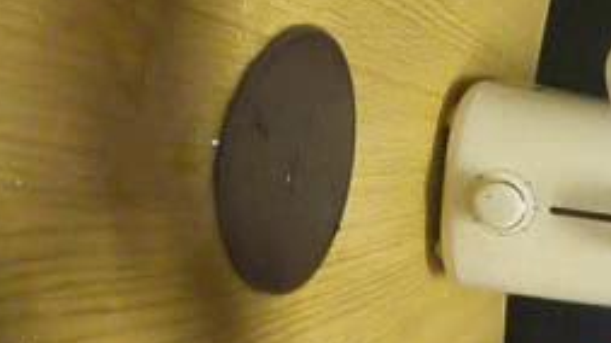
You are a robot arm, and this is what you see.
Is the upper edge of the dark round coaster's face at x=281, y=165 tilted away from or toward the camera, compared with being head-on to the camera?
Toward the camera.

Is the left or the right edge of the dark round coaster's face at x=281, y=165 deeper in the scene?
The right edge.

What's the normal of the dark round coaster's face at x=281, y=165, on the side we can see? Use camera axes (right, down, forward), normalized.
x=0.87, y=0.14, z=-0.47

